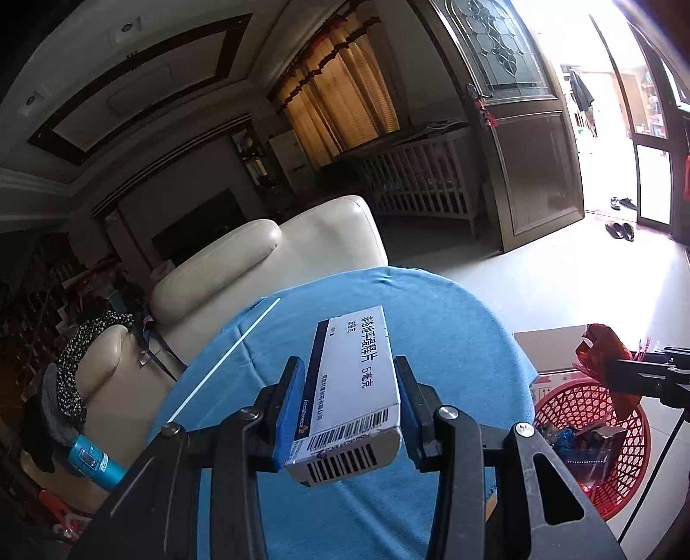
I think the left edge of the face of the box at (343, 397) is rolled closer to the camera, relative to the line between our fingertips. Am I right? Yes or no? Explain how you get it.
Normal (right, down, forward): (-0.31, -0.92, -0.25)
Line between the fingertips: (1.00, 0.01, 0.01)
Result: no

